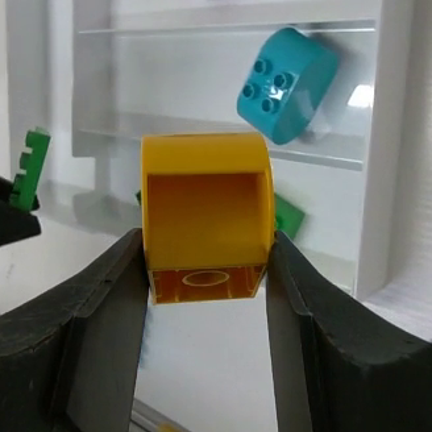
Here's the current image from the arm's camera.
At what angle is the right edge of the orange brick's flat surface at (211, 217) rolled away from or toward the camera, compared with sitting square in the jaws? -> Away from the camera by 9°.
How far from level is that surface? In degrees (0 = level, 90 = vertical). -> 50°.
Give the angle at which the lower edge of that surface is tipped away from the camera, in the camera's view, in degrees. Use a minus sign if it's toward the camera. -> -1
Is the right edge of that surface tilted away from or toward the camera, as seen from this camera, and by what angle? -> Away from the camera by 7°.
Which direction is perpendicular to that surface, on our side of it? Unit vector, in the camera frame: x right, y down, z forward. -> x=0.13, y=-0.02, z=-0.99
